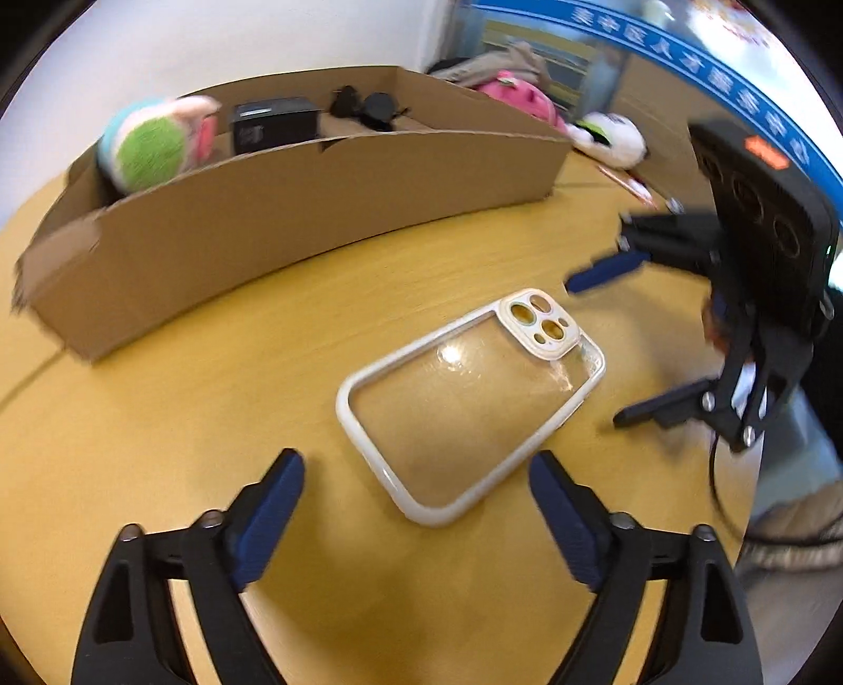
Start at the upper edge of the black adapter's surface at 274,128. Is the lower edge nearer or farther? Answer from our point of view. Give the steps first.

Normal (right, down, forward): x=0.44, y=0.76, z=-0.48
Result: farther

